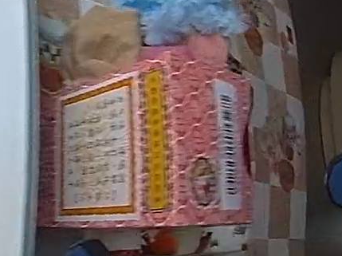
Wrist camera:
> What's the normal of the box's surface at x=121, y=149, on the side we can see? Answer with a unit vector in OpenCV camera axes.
(-0.62, -0.13, -0.78)
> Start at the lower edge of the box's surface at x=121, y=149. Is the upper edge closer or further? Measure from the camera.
further
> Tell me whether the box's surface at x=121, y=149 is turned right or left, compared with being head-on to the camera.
left
